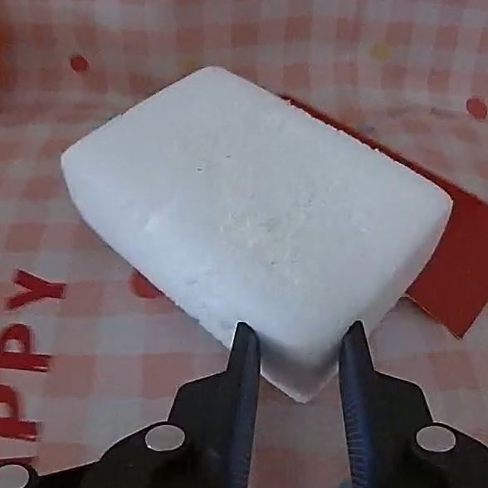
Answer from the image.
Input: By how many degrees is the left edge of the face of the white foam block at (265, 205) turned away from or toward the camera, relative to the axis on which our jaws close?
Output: 3° toward the camera.
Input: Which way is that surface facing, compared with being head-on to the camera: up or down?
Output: Up.
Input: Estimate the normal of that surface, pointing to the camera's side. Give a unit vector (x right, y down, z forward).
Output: [-0.01, -0.62, -0.79]
